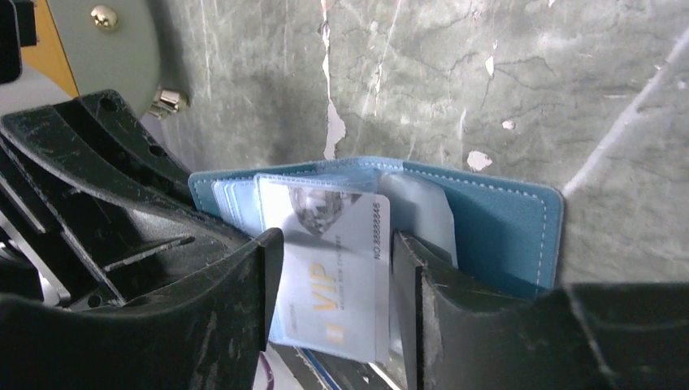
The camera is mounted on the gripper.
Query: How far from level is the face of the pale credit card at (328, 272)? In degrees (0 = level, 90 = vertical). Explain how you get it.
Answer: Normal (right, down, forward): x=-0.35, y=0.38, z=-0.86
Up: x=-0.80, y=0.27, z=-0.53
Result: 33°.
